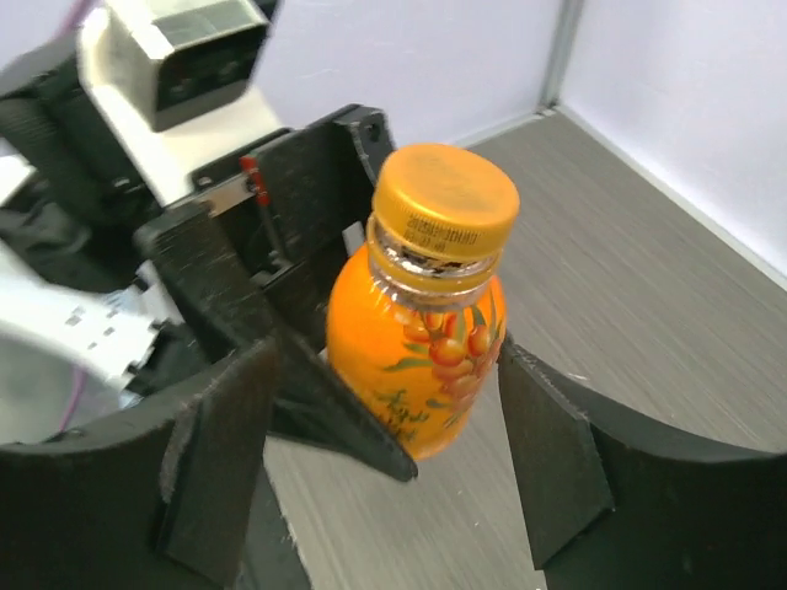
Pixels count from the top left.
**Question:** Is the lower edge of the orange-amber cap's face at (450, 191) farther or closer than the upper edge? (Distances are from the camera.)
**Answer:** Closer.

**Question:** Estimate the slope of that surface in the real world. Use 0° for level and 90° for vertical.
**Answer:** 15°.

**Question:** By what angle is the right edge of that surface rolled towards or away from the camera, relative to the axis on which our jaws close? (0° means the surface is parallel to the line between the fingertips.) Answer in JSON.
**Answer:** {"direction": "away", "degrees": 11}

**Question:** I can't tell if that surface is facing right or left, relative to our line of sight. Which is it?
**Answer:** Right.

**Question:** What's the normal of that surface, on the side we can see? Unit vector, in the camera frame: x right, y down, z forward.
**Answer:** [0.19, -0.65, -0.73]

